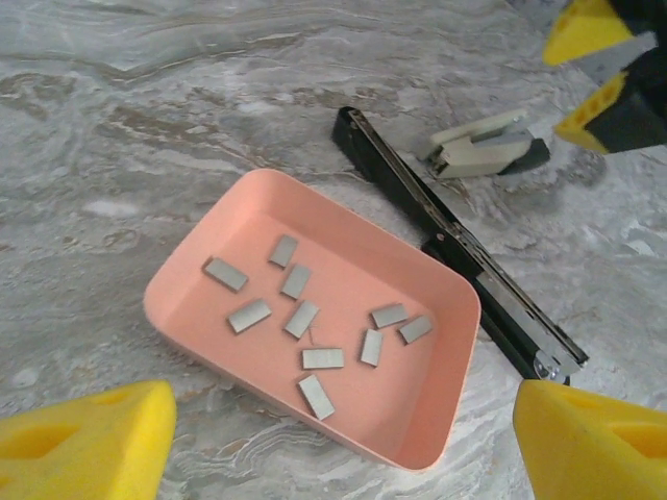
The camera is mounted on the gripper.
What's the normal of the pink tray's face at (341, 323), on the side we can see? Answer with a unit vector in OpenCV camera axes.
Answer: x=0.29, y=-0.50, z=-0.82
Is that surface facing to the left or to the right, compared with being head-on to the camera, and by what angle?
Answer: 19° right
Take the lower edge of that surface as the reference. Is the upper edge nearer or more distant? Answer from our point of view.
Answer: more distant
